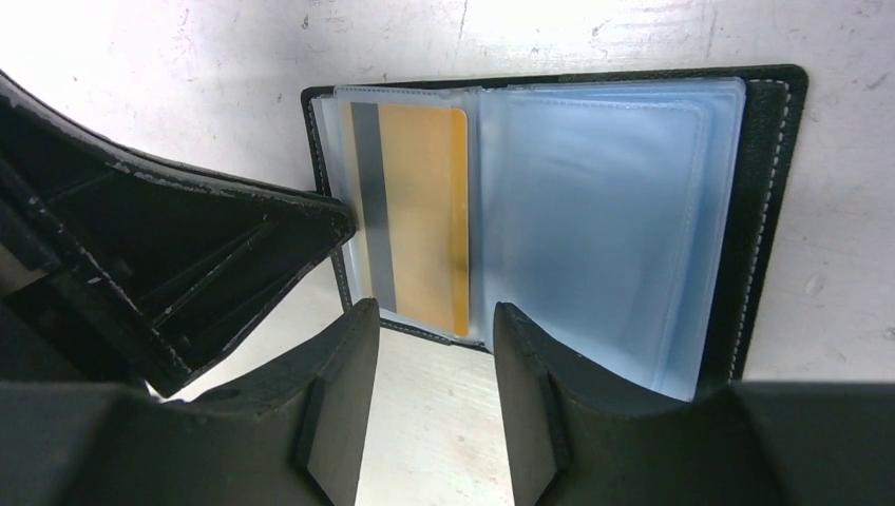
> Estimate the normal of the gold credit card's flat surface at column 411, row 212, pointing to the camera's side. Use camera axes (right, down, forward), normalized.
x=-0.51, y=0.38, z=-0.77
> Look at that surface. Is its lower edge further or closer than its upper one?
Further
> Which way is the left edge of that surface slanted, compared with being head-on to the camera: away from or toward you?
Away
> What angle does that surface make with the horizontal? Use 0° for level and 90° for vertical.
2°
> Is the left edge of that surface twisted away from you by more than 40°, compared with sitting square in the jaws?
Nope
